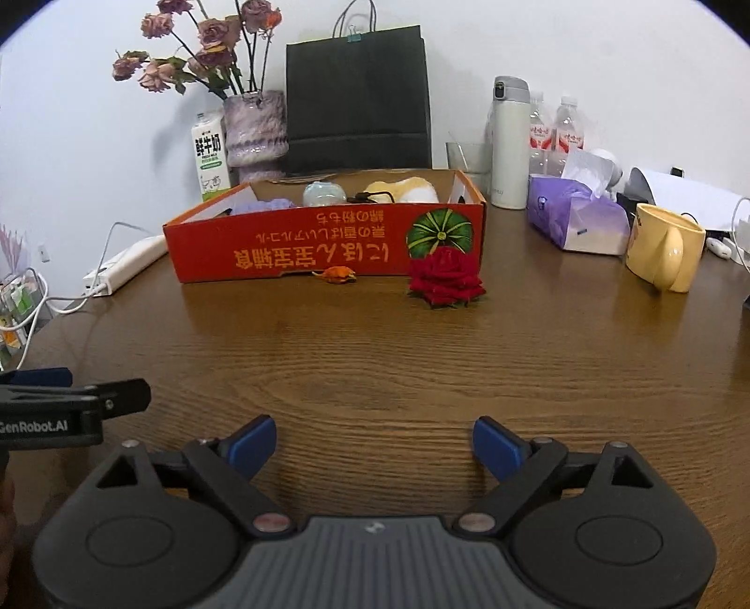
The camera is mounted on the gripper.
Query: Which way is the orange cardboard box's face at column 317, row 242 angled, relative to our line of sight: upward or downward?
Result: down
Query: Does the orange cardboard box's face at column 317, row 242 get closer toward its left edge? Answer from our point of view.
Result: no
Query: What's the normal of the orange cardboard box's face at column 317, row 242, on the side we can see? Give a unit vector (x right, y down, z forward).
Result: x=-0.11, y=0.54, z=-0.84
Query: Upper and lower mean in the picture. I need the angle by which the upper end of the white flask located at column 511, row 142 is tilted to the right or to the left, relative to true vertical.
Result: 0°
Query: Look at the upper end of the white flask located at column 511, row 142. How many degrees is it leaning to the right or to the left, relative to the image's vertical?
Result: 1° right
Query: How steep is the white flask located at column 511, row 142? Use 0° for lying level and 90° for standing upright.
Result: 89°
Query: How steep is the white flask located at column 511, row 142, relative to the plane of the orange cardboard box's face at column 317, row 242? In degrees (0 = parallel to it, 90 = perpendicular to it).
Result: 1°
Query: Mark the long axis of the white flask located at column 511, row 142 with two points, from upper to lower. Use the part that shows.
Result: column 511, row 76 and column 508, row 208
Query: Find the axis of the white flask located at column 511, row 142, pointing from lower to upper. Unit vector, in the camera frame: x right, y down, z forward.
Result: x=-0.07, y=-0.85, z=-0.52
